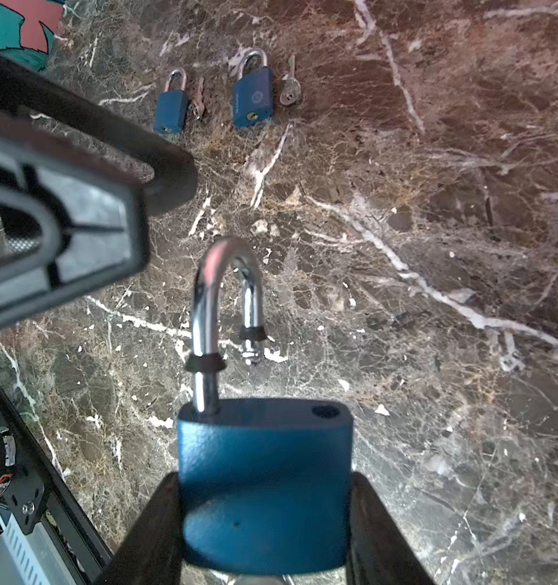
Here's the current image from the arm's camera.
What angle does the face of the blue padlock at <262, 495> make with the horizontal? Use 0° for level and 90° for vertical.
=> 32 deg.
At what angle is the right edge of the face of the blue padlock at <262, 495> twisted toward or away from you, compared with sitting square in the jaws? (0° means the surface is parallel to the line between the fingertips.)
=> 2 deg toward.
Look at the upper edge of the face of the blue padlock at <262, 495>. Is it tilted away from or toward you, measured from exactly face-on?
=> Toward.
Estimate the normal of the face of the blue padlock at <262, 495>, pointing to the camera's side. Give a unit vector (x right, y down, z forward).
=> (0.04, 0.10, -0.99)
